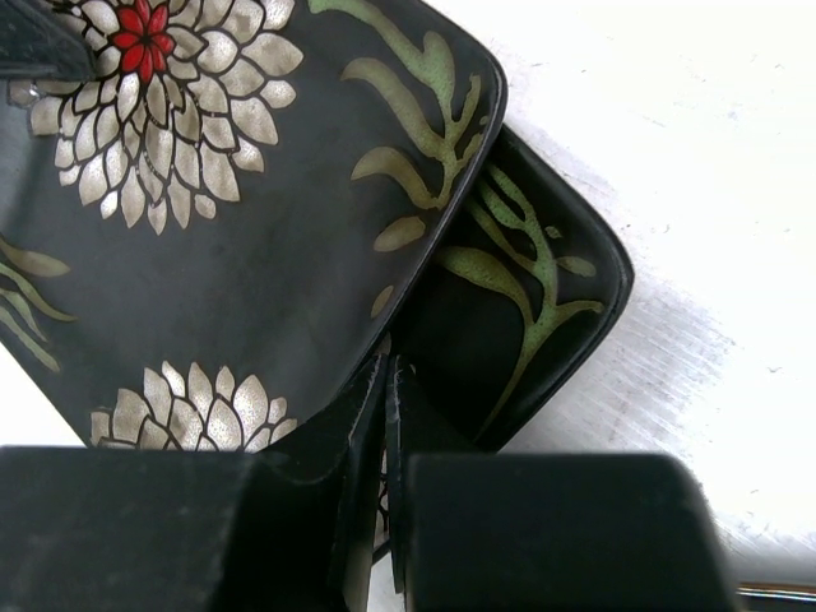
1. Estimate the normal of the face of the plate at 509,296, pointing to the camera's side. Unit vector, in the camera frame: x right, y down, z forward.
x=-0.46, y=0.06, z=-0.89
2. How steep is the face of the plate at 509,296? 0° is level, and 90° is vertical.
6 deg
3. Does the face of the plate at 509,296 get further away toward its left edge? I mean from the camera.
yes
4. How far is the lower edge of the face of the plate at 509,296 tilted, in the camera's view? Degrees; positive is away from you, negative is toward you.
2
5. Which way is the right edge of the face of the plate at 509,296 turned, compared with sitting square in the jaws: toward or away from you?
toward
